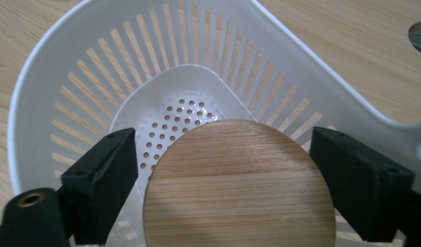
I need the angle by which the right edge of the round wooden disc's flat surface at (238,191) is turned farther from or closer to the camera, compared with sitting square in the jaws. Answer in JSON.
{"direction": "closer", "degrees": 2}
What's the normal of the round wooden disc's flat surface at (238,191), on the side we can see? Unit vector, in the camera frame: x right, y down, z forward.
[0.01, -0.37, -0.93]
